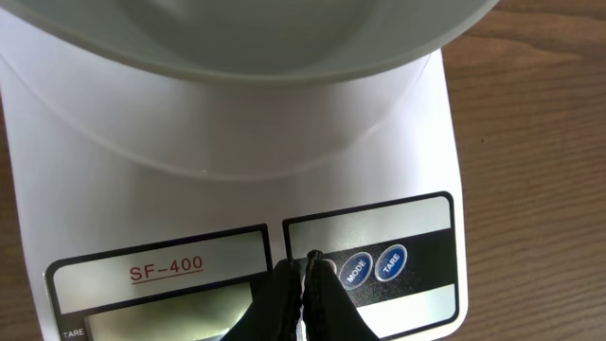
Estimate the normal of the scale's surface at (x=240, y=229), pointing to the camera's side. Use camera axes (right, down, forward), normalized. (0.21, 0.07, -0.98)
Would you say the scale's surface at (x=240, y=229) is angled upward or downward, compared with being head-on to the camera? Downward.
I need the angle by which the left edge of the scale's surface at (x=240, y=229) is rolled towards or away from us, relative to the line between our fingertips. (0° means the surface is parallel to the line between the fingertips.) 12 degrees towards us.
